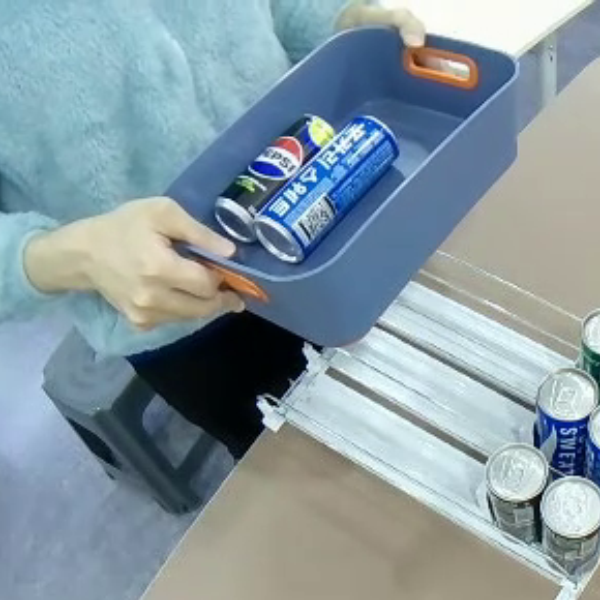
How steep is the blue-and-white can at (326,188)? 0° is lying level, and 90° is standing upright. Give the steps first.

Ends: right (388,129); left (267,249)
Axis, left to right (right, down, forward): [0.61, -0.70, 0.37]
Up: [-0.28, -0.60, -0.75]
Result: 2°

